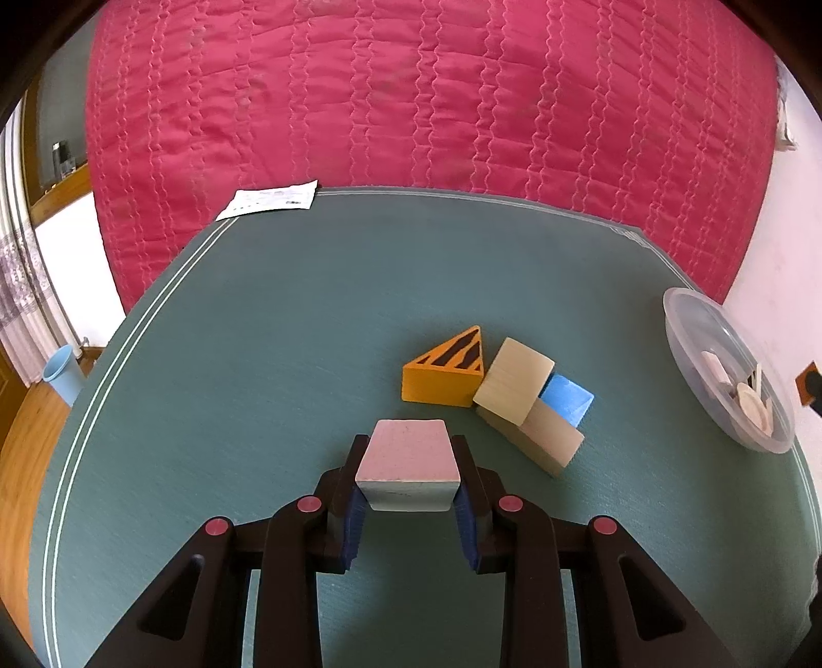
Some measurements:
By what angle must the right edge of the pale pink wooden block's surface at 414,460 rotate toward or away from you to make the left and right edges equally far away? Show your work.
Normal (right, down, forward): x=0.03, y=-0.98, z=-0.18
Result: Turn it 3° toward me

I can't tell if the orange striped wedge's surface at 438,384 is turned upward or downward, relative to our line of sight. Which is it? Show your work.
Normal (right, down, forward): x=-0.10, y=0.64, z=-0.76
Result: Down

